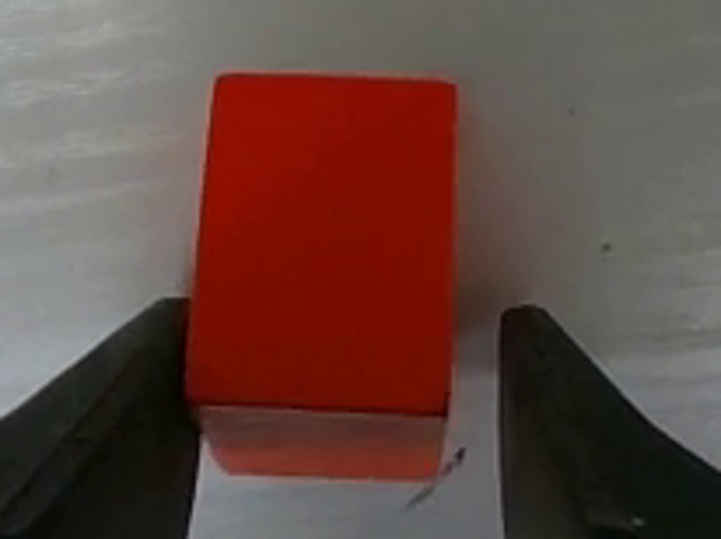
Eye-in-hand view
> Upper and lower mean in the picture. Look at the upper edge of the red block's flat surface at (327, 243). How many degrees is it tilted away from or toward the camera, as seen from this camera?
5 degrees away from the camera
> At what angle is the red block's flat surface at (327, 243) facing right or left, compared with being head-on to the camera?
3 degrees left
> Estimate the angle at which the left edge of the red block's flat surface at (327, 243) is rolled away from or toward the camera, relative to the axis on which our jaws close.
1 degree toward the camera
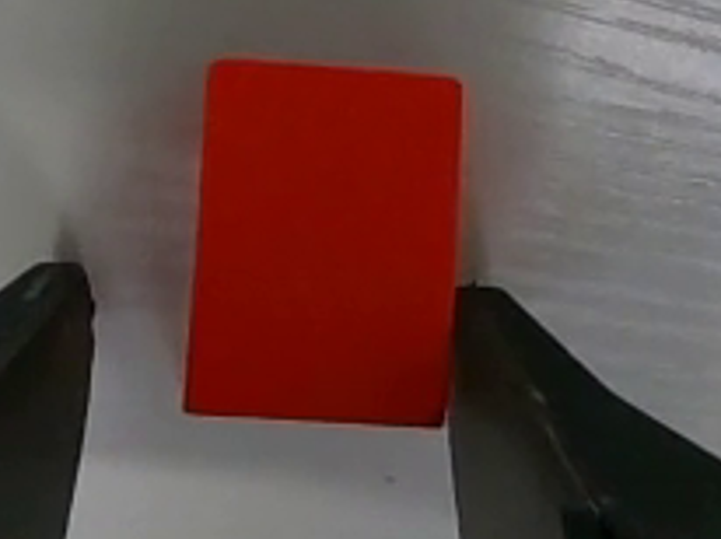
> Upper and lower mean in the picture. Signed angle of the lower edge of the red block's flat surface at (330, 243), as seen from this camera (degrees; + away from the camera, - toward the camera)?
16
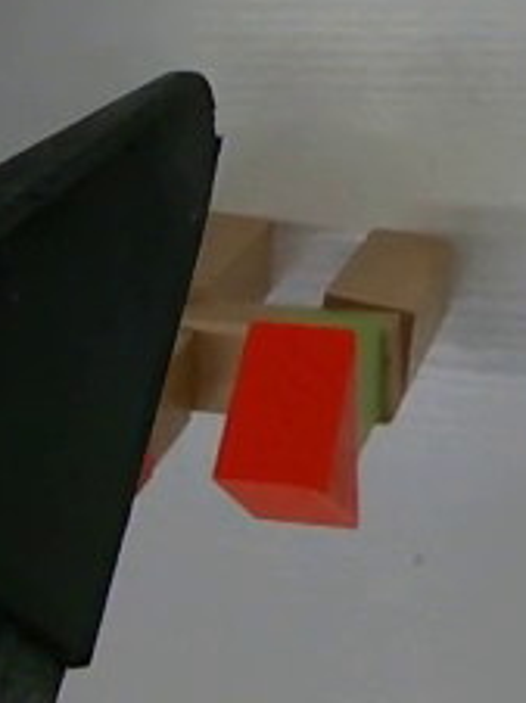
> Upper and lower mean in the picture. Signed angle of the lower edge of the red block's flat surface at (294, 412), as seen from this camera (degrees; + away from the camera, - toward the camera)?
-17
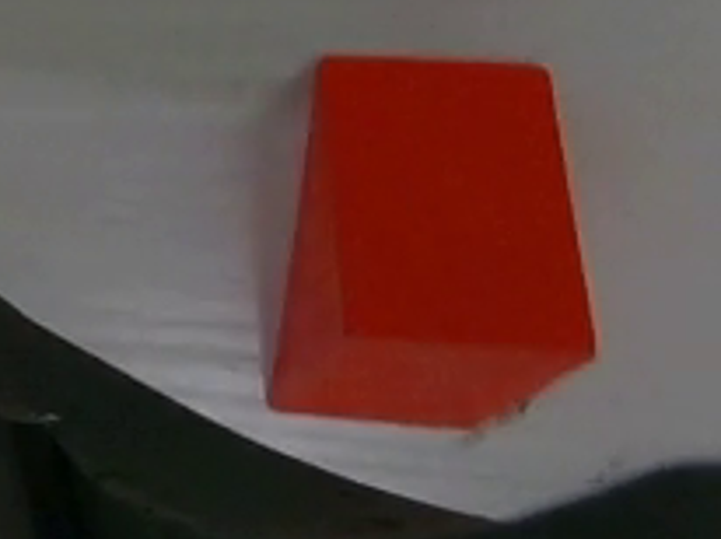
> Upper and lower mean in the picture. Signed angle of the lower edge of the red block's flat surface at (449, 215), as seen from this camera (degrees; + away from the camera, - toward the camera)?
-24
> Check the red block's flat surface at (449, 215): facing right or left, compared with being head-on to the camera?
Right
